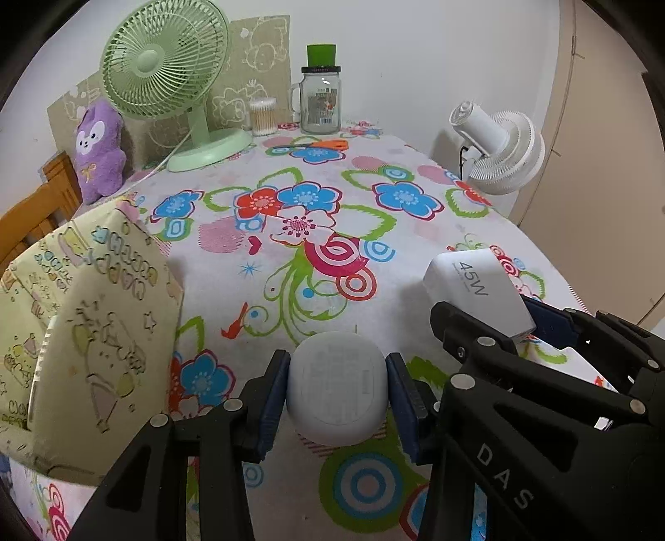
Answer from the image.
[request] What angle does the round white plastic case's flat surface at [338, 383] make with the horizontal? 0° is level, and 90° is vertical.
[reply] 2°
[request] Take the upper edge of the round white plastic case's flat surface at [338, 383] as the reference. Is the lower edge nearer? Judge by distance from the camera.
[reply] yes
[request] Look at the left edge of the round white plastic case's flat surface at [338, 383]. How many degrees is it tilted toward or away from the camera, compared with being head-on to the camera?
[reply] toward by 1°
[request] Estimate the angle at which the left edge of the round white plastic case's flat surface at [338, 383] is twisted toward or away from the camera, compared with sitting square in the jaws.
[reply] away by 1°
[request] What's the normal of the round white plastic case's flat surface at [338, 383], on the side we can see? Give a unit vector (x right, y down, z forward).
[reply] (-0.01, -0.65, -0.76)
